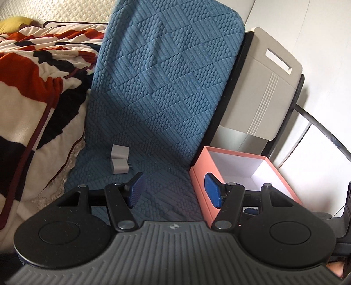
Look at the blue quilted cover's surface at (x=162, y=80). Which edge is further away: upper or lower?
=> Lower.
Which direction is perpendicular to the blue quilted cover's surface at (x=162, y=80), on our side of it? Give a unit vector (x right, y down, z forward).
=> [0.14, 0.51, -0.85]
